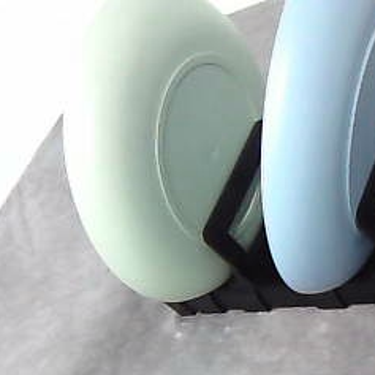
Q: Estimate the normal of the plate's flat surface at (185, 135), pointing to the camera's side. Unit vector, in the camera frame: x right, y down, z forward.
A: x=0.80, y=0.08, z=-0.59
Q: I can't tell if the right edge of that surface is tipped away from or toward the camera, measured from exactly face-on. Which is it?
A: away
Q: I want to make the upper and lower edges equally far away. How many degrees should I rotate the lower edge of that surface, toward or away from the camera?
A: turn it toward the camera by 5°
